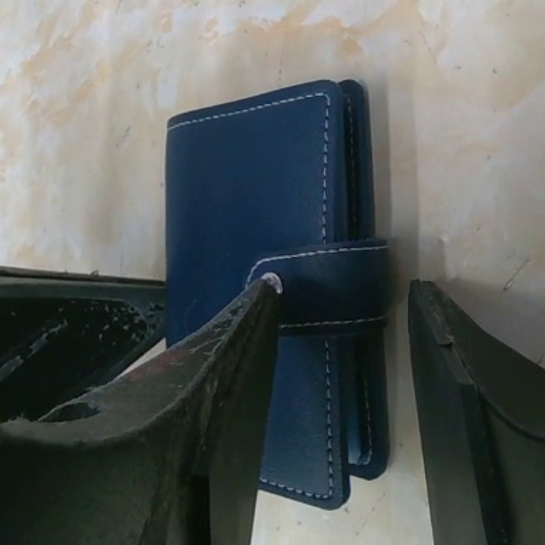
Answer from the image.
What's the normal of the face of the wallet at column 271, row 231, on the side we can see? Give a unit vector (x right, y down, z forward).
x=-0.72, y=0.01, z=-0.70
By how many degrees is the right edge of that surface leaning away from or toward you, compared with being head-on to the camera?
46° toward me
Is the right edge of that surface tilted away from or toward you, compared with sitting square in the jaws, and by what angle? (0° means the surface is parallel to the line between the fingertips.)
38° toward me
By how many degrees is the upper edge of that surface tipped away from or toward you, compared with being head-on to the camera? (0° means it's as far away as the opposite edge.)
3° away from me
